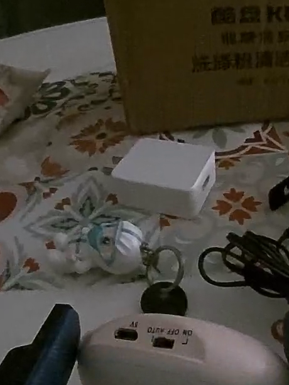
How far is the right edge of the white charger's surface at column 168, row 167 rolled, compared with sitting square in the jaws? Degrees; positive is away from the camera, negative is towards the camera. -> -6
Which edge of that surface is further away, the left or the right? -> left
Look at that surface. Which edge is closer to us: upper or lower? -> lower
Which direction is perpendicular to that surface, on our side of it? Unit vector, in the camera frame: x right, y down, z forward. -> x=-0.16, y=-0.74, z=-0.65
